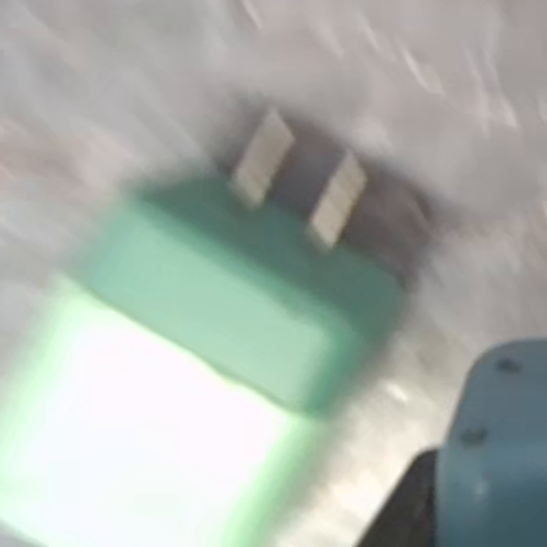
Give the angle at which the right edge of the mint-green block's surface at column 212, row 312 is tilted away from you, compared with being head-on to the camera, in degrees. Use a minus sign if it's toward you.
-17

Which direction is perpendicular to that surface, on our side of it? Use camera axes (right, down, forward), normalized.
(-0.23, -0.04, -0.97)

